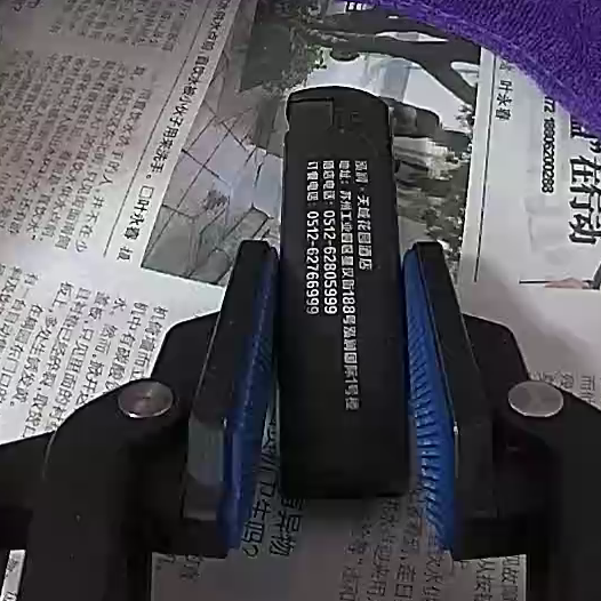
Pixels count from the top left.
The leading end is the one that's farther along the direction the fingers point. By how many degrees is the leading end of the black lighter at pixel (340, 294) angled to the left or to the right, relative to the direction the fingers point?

0 degrees

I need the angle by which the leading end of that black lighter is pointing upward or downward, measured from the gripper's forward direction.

Up by 36 degrees

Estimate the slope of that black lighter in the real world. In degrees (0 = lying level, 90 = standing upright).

2 degrees

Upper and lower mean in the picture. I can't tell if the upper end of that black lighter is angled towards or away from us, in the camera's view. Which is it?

Away

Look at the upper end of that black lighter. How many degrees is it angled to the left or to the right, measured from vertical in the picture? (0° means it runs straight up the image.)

0 degrees

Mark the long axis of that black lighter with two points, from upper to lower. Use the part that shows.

(340, 87) and (340, 499)

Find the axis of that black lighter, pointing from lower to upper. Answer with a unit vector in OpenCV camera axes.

[0.03, -0.93, 0.38]

